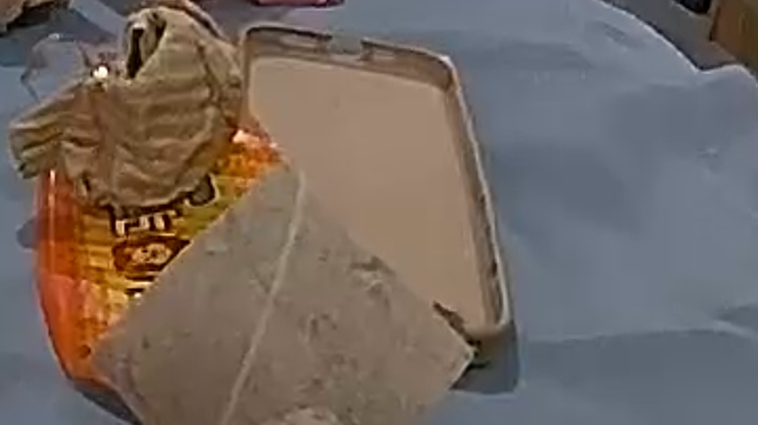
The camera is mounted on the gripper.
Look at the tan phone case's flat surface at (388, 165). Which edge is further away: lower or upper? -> The upper edge.
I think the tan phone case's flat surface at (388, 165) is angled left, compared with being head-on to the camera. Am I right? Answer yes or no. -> No.
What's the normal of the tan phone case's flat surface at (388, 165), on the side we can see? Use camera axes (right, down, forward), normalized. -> (0.20, -0.83, -0.52)
